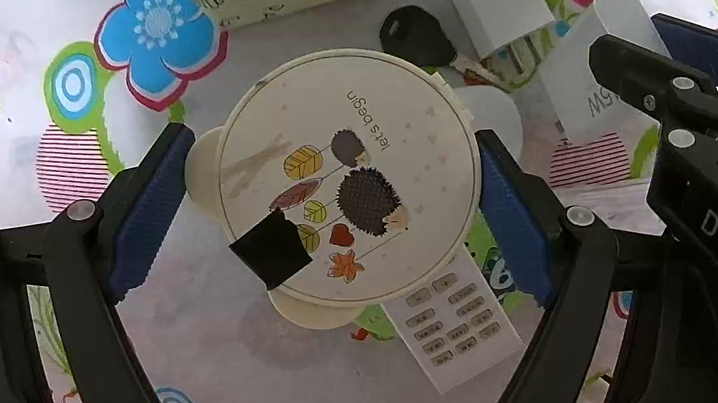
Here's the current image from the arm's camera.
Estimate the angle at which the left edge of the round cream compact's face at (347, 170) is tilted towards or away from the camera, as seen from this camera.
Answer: 0 degrees
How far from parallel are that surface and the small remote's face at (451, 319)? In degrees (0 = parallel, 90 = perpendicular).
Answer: 5 degrees
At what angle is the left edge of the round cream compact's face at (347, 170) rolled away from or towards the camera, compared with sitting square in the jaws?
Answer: 4 degrees away
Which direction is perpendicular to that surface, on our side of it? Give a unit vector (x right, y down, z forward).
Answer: (0.02, 0.15, -0.99)
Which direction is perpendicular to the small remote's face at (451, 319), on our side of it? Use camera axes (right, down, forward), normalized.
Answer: (0.03, 0.07, -1.00)
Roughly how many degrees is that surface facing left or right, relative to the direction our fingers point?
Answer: 4 degrees left
